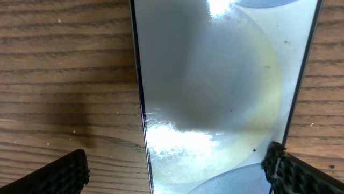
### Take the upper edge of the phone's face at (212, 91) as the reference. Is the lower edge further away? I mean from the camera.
yes

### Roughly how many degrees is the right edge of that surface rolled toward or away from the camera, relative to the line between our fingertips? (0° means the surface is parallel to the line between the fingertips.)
1° toward

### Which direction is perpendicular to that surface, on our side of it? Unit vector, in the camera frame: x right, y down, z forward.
[-0.02, 0.36, -0.93]

